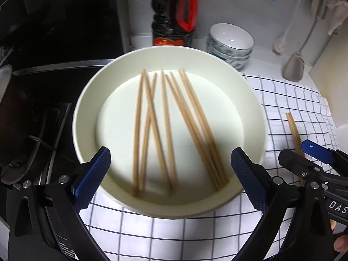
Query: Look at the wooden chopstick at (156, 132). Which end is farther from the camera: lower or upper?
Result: The upper end.
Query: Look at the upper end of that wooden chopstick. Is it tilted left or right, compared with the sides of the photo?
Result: Left.
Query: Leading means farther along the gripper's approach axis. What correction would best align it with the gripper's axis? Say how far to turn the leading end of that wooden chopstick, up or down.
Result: Turn it down by 41 degrees.
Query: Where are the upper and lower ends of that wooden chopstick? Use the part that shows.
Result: (144, 69) and (170, 193)
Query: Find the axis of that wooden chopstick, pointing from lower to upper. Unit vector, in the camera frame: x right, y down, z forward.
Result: (-0.24, -0.89, 0.39)
